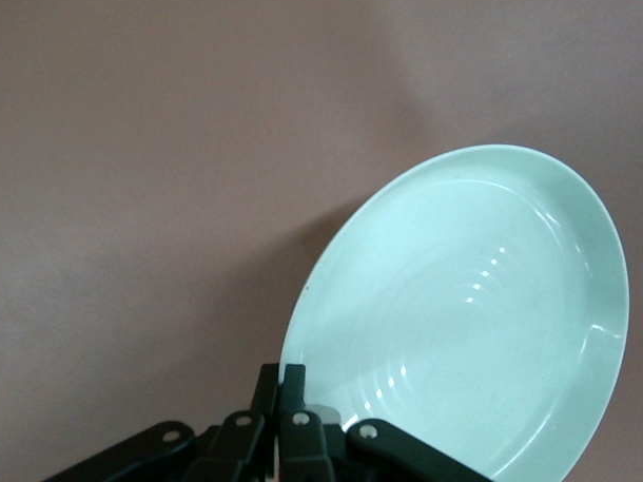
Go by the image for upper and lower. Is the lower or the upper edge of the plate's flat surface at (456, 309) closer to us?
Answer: the upper edge
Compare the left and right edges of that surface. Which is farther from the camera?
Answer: the right edge
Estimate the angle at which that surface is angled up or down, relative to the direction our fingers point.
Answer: down by 6 degrees
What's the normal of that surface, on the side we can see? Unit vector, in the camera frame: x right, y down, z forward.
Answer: [0.30, 0.20, -0.93]
